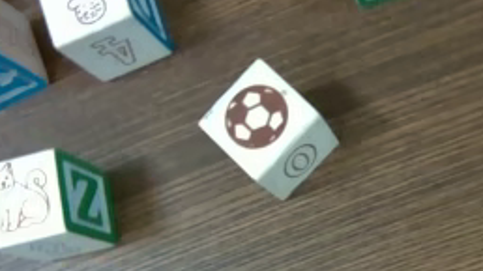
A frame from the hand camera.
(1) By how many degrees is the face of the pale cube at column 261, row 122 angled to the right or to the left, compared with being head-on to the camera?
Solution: 20 degrees left
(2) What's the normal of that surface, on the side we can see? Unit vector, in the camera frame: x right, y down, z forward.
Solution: (-0.36, -0.32, -0.88)
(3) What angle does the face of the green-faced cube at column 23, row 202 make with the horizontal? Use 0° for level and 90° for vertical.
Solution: 1 degree
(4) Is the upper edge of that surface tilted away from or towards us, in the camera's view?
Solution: Away
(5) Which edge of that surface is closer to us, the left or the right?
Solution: Right
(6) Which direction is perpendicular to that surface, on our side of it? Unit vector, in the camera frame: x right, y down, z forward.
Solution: (-0.36, -0.31, -0.88)
